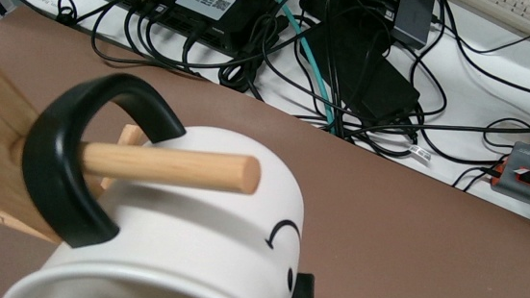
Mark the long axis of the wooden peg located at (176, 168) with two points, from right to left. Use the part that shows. (260, 177) and (80, 157)
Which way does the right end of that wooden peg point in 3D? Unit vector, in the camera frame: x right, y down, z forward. (0.91, 0.07, -0.40)
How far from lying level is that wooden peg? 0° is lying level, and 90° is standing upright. 18 degrees
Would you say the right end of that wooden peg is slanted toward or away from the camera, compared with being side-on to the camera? toward
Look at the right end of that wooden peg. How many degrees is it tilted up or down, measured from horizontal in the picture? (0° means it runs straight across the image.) 6 degrees down
